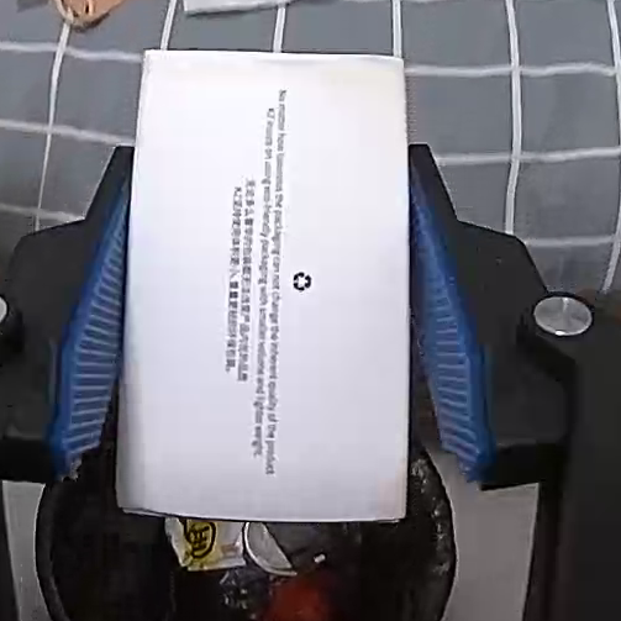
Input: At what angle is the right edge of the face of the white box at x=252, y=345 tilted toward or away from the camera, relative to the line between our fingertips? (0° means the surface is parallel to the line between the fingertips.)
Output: Toward by 1 deg
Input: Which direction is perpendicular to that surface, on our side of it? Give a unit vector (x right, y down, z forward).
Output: [0.03, -0.07, -1.00]
